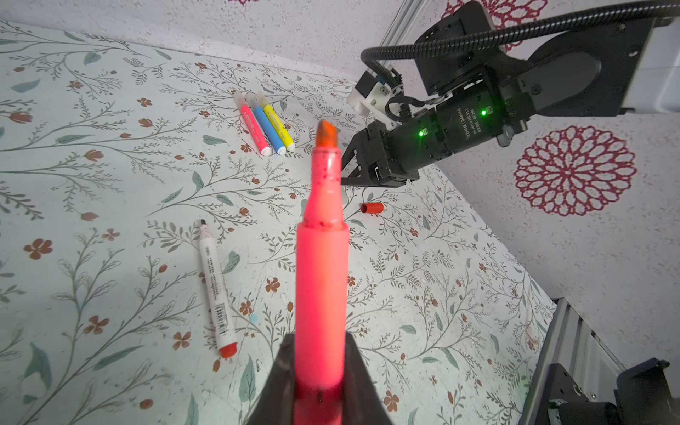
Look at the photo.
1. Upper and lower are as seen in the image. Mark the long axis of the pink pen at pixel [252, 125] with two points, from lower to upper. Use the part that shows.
[268, 156] and [235, 91]
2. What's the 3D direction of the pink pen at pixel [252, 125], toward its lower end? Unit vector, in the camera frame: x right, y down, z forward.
[0.49, 0.80, -0.34]
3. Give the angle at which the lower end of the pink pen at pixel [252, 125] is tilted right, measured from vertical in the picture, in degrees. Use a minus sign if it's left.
27
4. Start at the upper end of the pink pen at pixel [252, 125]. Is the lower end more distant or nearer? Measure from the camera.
nearer
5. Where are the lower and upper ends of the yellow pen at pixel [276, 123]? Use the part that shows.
[293, 150] and [257, 92]
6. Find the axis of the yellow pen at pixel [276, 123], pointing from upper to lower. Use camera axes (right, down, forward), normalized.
[0.53, 0.79, -0.31]
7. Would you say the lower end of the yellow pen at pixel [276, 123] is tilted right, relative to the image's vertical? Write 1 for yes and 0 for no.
1
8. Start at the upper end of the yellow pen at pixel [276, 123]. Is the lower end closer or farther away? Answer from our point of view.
closer
